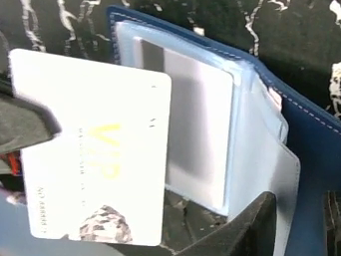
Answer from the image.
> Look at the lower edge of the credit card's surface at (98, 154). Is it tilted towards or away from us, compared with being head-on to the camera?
Away from us.
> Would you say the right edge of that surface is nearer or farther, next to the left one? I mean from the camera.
Nearer.
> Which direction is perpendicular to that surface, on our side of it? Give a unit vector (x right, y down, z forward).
x=-0.16, y=0.41, z=-0.90
